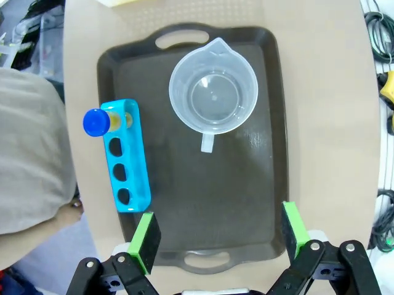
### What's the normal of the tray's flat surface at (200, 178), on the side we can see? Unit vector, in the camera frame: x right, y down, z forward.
(-0.10, 0.15, -0.98)

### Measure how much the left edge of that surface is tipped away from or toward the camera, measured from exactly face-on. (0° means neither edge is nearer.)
Away by 5 degrees.

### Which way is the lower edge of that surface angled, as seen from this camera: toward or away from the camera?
Away.

